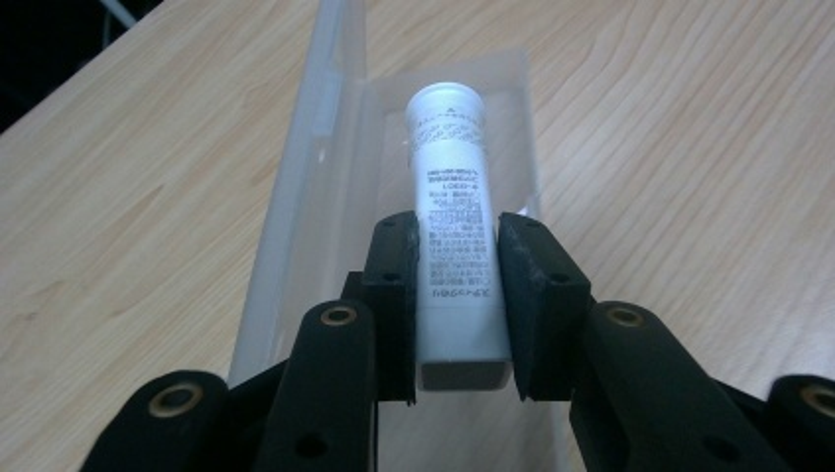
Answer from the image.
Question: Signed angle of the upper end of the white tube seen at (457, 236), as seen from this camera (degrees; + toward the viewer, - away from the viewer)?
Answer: -31

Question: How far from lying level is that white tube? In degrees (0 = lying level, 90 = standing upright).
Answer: 2 degrees

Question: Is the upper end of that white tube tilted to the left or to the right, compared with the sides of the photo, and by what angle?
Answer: left by 6 degrees

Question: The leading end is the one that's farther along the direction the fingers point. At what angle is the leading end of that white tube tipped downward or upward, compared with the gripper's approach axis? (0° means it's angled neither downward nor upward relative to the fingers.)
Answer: up by 45 degrees

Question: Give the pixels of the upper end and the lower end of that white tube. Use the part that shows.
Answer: (440, 83) and (473, 391)

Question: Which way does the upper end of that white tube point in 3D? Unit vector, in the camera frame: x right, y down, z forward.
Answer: x=-0.05, y=-0.89, z=0.46

